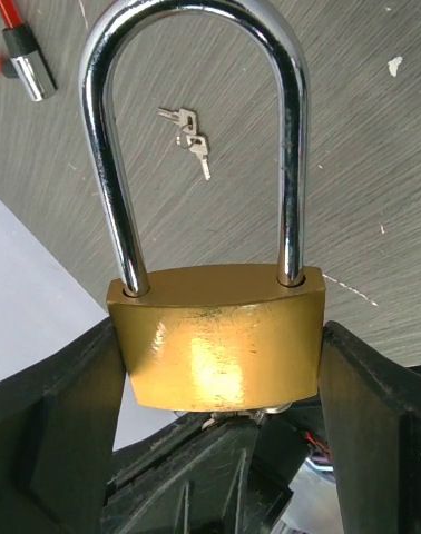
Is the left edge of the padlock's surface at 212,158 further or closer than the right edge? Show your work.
Normal (right, down, forward): [-0.60, 0.60, -0.52]
Result: further
